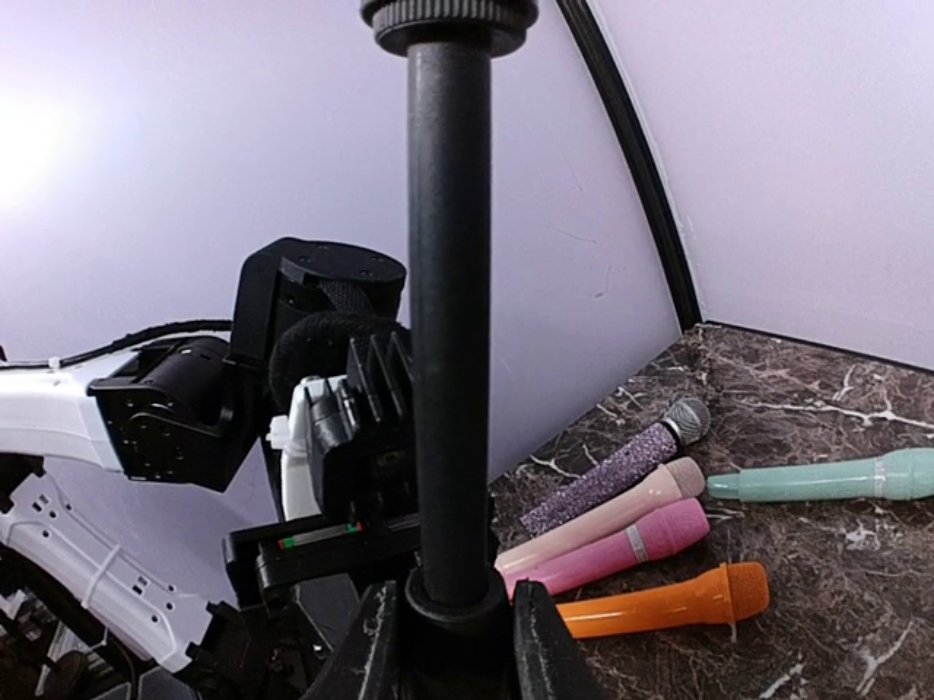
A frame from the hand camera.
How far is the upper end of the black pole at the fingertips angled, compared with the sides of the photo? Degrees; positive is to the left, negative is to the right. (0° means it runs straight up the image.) 1
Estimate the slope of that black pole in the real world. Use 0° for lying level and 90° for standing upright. 65 deg
